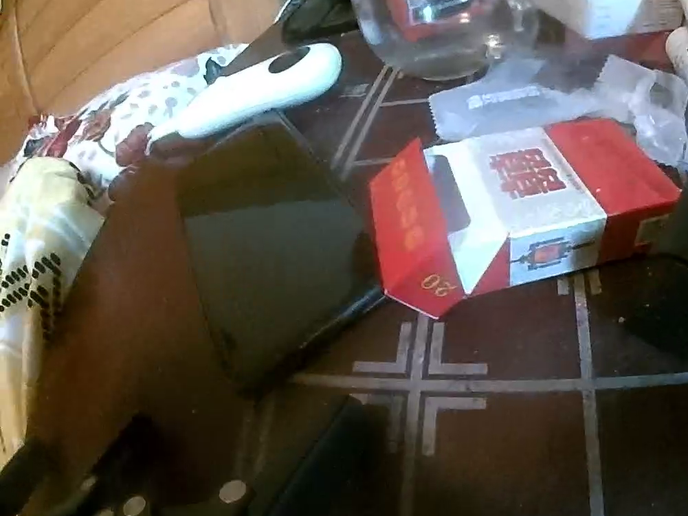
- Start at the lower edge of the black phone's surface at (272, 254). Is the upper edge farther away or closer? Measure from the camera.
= farther away
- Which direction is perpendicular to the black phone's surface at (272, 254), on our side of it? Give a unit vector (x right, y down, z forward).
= (-0.35, -0.59, -0.73)
